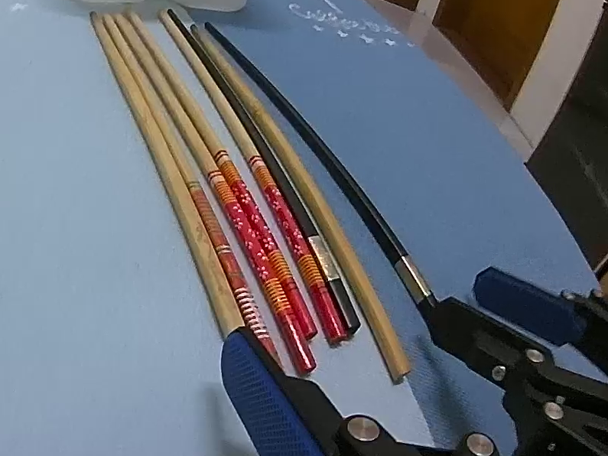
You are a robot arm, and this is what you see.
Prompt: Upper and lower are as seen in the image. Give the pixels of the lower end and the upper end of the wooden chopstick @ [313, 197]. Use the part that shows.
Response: [404, 379] and [195, 28]

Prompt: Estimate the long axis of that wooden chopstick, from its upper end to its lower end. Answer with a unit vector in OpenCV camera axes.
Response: [0.44, 0.76, -0.48]

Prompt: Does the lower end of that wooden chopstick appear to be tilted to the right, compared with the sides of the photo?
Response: Yes

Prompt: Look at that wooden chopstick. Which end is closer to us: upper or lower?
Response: Lower

